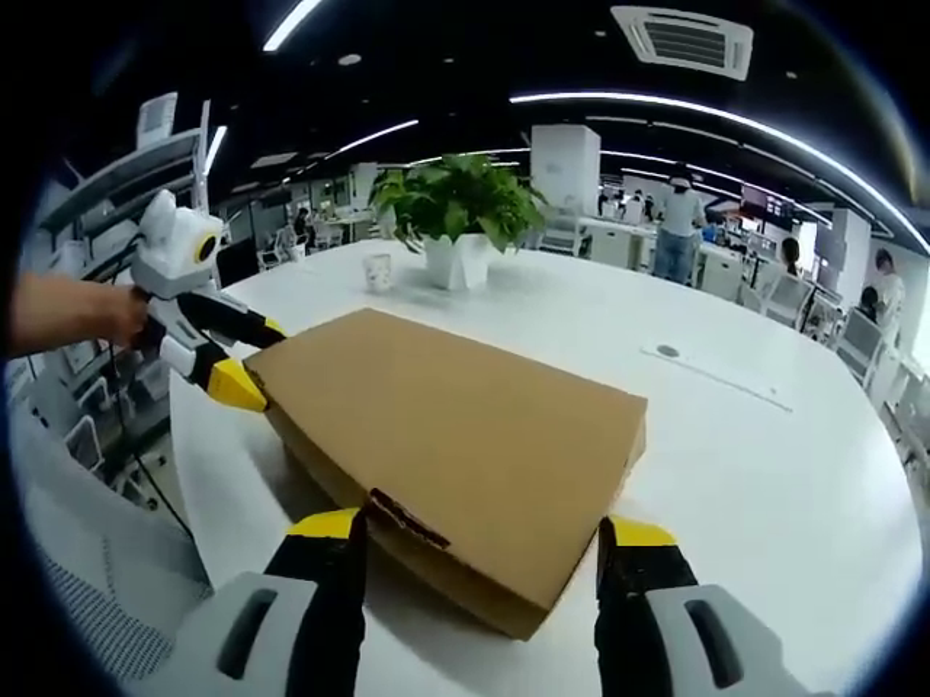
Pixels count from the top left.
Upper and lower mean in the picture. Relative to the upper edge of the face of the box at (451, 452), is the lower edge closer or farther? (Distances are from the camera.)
Closer.
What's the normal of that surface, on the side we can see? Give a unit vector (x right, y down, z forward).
(-0.02, -0.89, -0.46)
